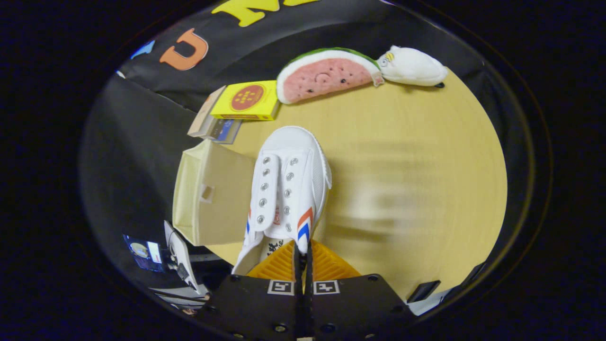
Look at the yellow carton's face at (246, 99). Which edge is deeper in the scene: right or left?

left

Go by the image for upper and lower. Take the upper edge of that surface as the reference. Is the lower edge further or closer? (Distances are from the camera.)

closer

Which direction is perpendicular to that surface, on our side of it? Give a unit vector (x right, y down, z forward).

(-0.16, -0.15, -0.98)

